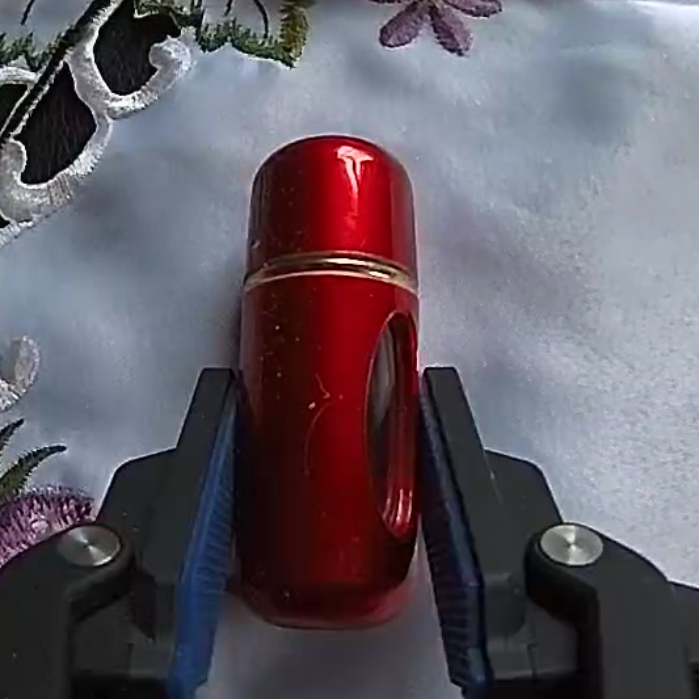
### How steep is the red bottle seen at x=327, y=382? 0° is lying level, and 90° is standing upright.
5°

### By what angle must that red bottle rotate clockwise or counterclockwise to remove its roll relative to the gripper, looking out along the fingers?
turn it 1° CW

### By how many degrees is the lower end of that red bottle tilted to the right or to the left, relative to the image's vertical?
1° right

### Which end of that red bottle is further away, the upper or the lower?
upper

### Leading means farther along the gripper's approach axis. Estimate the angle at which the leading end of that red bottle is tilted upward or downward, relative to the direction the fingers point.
52° up

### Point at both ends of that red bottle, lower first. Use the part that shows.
x=332, y=627 and x=323, y=136

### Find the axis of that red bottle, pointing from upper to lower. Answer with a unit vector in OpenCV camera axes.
(0.03, 0.98, -0.19)

